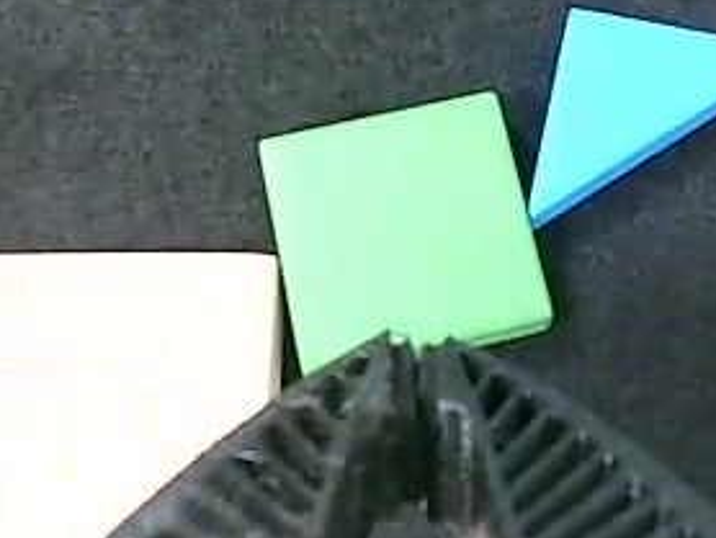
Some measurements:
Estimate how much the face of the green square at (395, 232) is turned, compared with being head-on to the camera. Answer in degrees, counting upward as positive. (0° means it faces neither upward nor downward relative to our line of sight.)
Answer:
16
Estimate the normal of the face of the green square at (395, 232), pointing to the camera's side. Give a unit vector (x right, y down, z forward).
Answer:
[-0.13, -0.25, -0.96]
